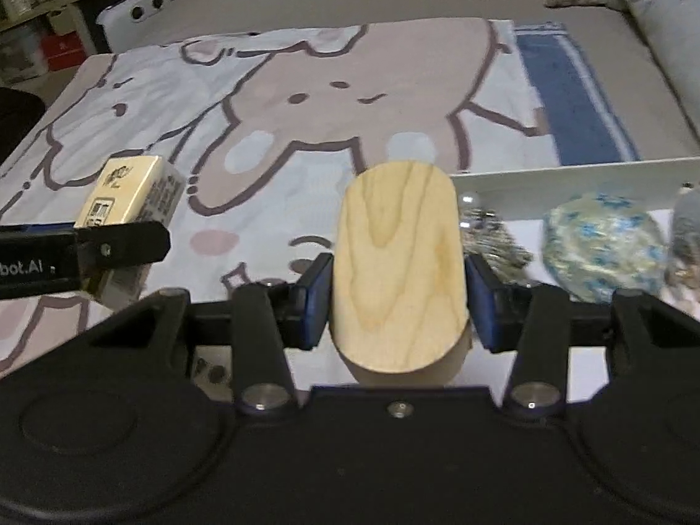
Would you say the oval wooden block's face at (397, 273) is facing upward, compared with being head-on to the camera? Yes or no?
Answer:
yes
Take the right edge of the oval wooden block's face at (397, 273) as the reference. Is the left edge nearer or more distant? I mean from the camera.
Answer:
more distant
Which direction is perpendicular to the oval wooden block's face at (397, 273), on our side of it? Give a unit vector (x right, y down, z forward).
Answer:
(-0.20, -0.54, -0.82)
